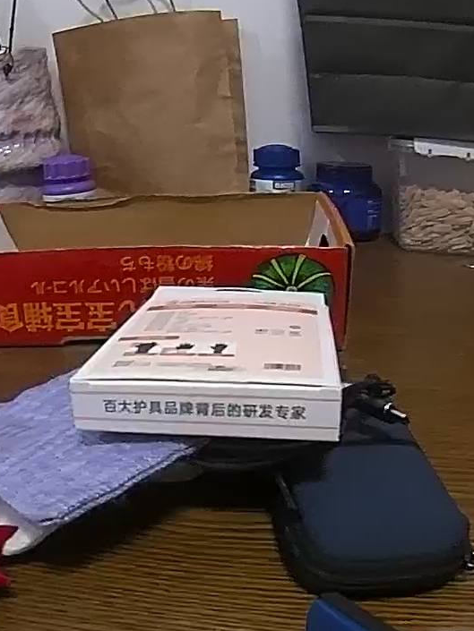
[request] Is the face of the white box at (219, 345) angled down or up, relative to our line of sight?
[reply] Up
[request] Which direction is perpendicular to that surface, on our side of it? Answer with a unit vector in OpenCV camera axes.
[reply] [-0.01, -0.97, -0.26]
